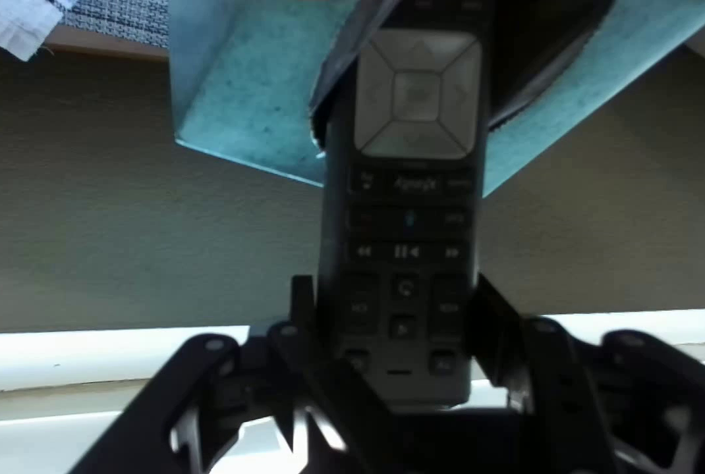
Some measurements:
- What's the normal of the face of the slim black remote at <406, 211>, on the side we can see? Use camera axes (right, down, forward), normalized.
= (0.15, 0.09, -0.98)
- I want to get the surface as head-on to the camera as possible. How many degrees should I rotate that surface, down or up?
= Turn it up by 3 deg
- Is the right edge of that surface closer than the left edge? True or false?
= False
